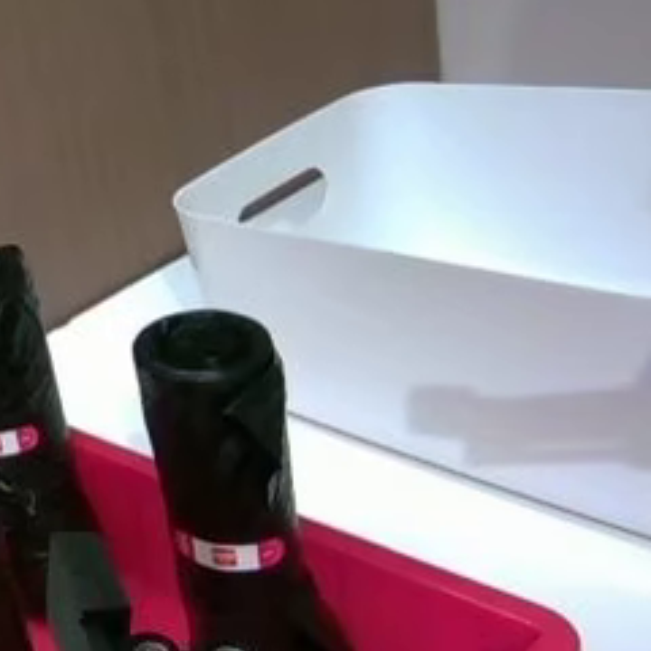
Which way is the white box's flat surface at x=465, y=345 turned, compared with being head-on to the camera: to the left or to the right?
Left.
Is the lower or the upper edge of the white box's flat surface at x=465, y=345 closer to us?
Upper.
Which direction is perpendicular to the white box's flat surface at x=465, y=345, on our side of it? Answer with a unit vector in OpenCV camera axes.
(-0.59, 0.49, -0.64)
